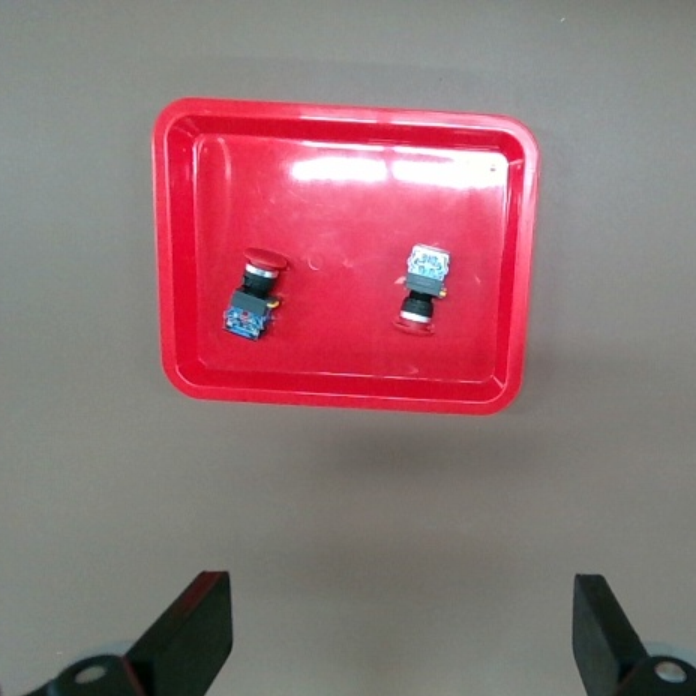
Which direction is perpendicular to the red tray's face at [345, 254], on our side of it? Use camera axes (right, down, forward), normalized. x=-0.15, y=0.18, z=-0.97
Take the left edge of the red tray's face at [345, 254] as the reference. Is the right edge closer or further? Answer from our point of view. closer
